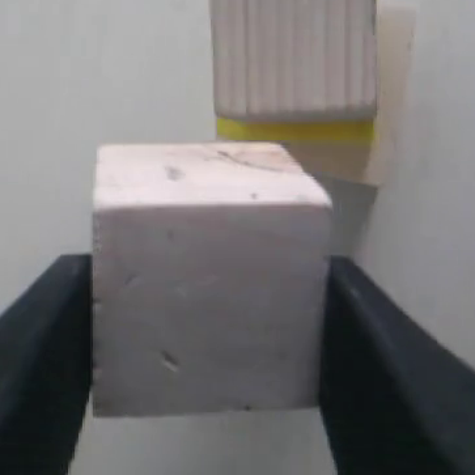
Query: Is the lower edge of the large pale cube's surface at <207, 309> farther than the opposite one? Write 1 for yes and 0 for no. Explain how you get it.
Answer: Normal (right, down, forward): (0.12, 0.25, -0.96)
Result: 1
